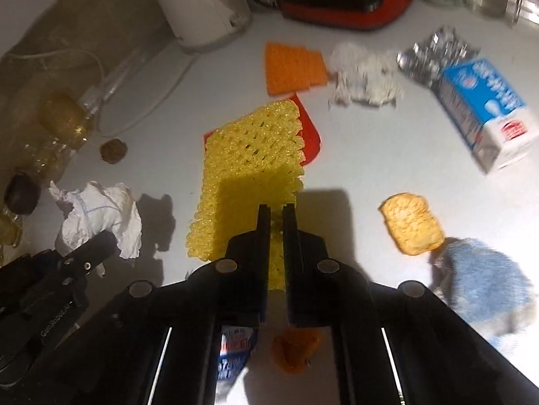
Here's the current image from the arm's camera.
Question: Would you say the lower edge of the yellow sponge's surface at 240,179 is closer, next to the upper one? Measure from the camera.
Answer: Yes

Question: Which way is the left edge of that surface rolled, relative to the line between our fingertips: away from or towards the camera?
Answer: Away

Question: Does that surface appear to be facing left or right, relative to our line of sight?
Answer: Left

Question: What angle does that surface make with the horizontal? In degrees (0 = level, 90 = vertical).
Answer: 26 degrees

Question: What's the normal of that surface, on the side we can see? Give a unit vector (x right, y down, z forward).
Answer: (-0.65, -0.21, -0.73)

